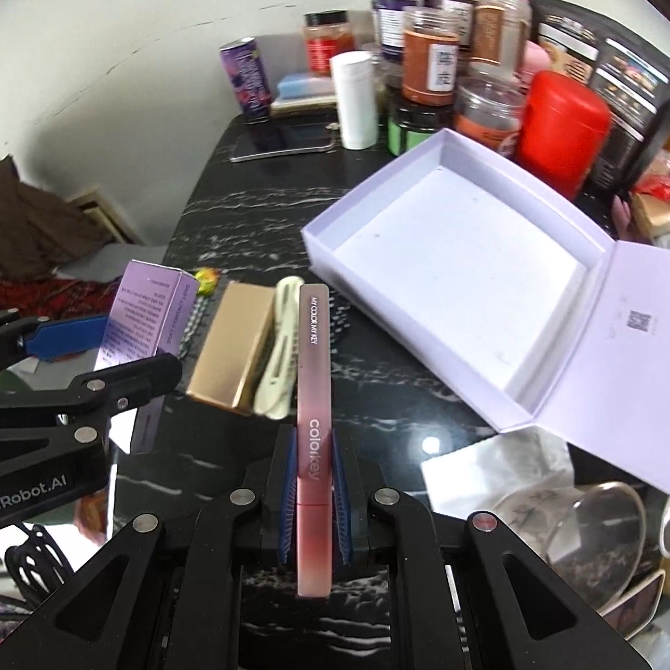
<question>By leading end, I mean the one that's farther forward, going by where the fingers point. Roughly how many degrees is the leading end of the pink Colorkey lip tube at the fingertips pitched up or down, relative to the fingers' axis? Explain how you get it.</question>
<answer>Ends: upper column 314, row 284; lower column 314, row 597
Axis, lower to upper (right, down, forward): (-0.02, -0.93, 0.36)
Fingers: (-0.06, -0.21, 0.98)
Result: 57° up.</answer>
